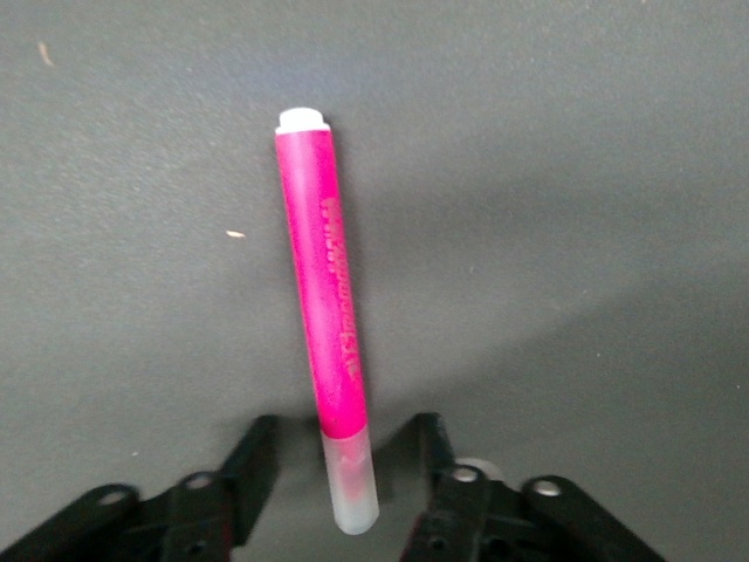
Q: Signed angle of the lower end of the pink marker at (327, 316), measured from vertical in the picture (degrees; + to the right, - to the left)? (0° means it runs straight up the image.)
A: 9
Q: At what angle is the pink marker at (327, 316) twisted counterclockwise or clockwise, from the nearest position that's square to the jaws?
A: 6° CCW
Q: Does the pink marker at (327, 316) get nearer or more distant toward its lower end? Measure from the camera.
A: more distant
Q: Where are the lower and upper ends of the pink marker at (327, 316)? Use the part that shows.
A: (361, 533) and (296, 108)
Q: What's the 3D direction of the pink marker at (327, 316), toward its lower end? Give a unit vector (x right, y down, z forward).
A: x=0.13, y=0.98, z=0.18
